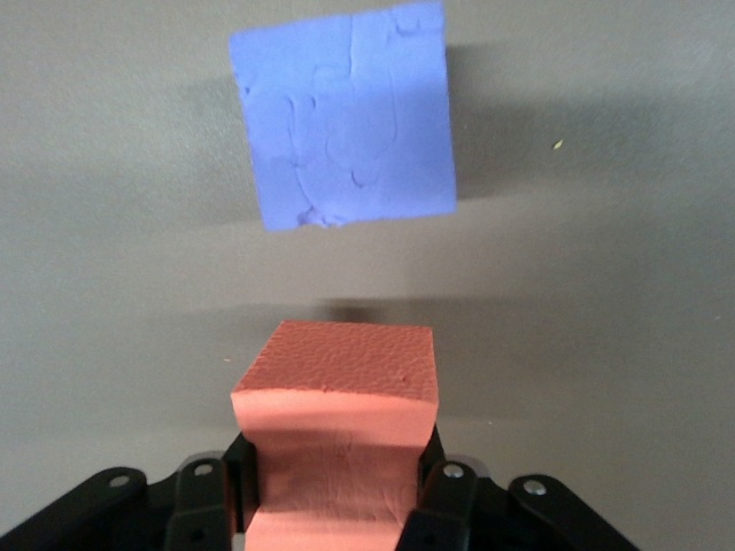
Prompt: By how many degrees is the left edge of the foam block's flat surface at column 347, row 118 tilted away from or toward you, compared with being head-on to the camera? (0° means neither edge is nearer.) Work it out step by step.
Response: Normal (right, down, forward): x=-0.06, y=0.30, z=-0.95
Result: Away from me by 6°.

